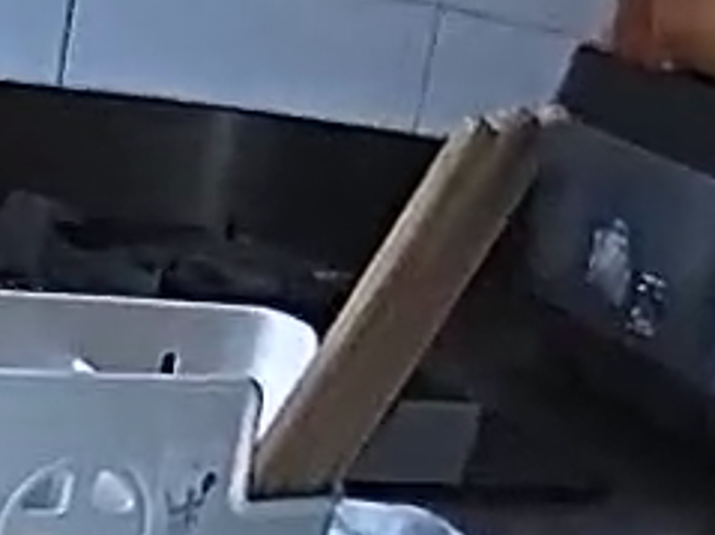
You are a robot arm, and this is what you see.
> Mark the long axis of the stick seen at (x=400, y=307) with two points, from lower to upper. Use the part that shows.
(x=274, y=507) and (x=522, y=105)
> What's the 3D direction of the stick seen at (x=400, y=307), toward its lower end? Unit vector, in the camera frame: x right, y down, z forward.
(-0.44, 0.73, 0.52)
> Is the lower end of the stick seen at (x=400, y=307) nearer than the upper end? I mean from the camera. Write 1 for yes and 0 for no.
0
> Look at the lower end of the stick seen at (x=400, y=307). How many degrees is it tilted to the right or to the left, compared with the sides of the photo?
32° left
